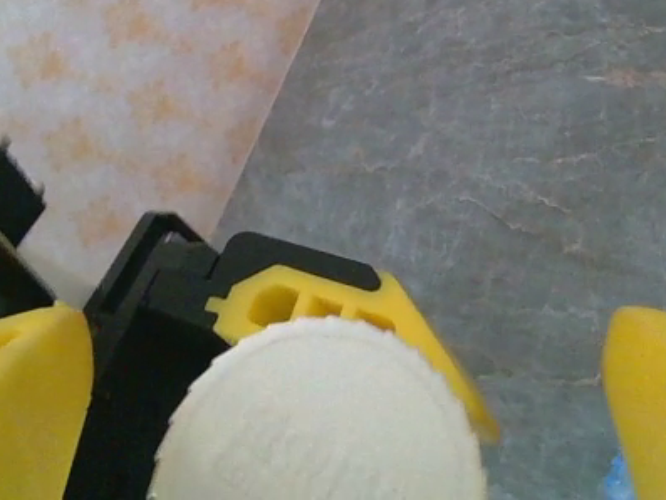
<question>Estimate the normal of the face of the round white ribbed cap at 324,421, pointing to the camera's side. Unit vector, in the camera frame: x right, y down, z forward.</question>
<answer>[-0.07, -0.30, -0.95]</answer>
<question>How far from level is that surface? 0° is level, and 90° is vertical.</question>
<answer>47 degrees</answer>
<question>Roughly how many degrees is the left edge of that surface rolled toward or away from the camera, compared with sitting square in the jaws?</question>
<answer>3 degrees away</answer>
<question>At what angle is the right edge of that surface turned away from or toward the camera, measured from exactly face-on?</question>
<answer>4 degrees toward</answer>
